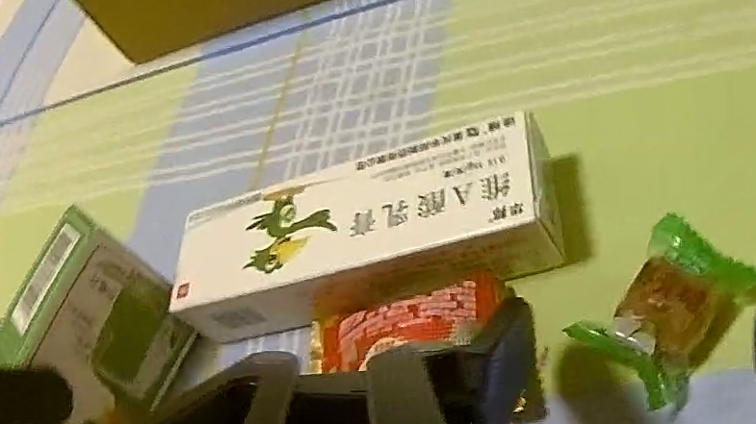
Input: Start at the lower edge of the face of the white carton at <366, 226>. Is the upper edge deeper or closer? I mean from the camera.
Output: Deeper
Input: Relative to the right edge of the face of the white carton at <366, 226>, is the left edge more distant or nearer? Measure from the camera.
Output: More distant
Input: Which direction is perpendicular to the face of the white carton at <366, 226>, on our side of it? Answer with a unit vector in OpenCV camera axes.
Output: x=-0.48, y=-0.50, z=-0.72
